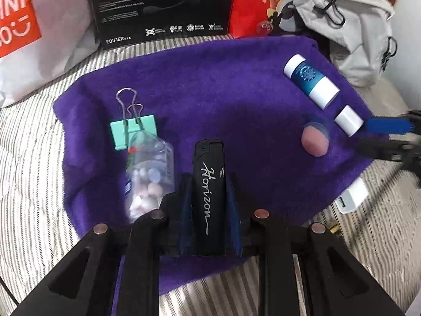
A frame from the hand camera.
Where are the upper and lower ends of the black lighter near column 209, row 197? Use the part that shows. column 208, row 139 and column 209, row 255
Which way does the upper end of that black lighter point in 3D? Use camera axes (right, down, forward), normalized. (-0.01, -0.94, 0.35)
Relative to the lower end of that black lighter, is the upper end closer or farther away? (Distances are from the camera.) Farther away
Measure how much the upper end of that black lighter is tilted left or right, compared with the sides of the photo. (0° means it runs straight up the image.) 0 degrees
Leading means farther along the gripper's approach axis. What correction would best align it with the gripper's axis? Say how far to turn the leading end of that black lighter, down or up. Turn it down by 46 degrees
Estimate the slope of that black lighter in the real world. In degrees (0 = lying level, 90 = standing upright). 2 degrees
